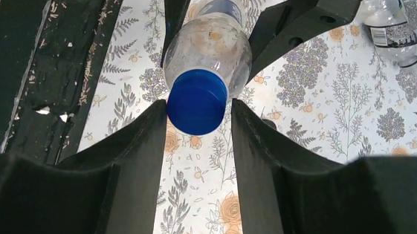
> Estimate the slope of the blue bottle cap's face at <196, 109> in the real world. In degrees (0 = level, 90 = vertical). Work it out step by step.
Normal (right, down, forward): [-0.11, 0.52, -0.85]
Up: [0.27, 0.07, -0.96]
Result: 35 degrees.
